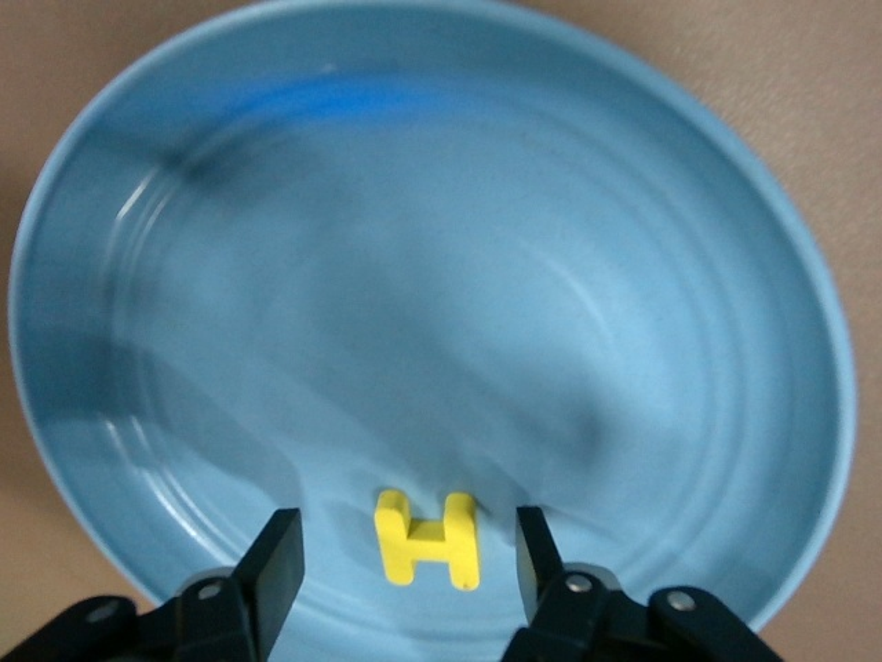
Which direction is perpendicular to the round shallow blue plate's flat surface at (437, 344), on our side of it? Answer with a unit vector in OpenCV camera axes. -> x=-0.15, y=0.40, z=-0.90
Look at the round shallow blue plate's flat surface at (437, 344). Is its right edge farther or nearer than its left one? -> nearer
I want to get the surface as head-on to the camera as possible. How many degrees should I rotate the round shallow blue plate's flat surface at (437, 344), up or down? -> turn it 25° up
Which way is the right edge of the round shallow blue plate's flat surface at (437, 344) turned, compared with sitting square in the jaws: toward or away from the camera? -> toward
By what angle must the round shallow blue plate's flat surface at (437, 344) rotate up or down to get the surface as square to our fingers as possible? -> turn it 17° up
